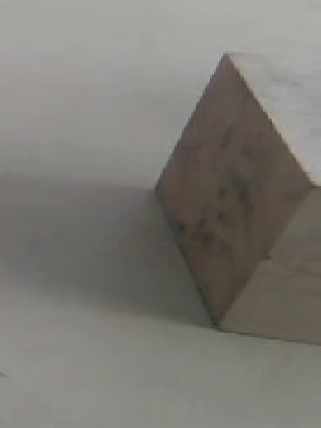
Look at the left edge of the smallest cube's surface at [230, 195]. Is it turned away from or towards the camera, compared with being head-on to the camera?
away
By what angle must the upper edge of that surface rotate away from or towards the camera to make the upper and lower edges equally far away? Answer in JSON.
{"turn": "towards", "degrees": 7}
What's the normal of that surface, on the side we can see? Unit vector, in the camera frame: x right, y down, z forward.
x=-0.90, y=-0.06, z=-0.42
